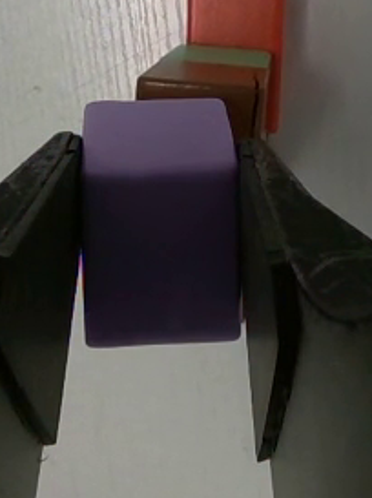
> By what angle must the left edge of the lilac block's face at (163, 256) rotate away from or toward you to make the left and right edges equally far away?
Turn it 4° away from me.
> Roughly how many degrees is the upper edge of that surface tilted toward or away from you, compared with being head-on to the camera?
26° toward.
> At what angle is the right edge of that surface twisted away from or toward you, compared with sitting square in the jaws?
6° away.
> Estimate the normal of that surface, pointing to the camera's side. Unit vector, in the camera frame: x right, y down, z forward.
x=0.09, y=0.42, z=-0.90
